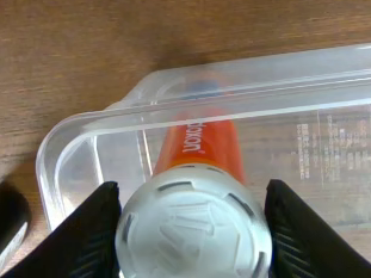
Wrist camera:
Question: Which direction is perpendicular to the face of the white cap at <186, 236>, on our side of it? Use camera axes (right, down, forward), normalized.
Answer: (-0.10, 0.14, -0.98)

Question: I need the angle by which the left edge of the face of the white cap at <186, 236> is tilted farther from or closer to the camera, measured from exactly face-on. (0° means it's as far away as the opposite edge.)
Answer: 6° farther from the camera

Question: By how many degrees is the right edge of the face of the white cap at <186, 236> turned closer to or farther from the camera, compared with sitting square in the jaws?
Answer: 4° closer to the camera

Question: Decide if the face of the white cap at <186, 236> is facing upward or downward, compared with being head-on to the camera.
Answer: downward

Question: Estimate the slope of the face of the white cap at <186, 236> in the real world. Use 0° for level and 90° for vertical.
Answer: 15°

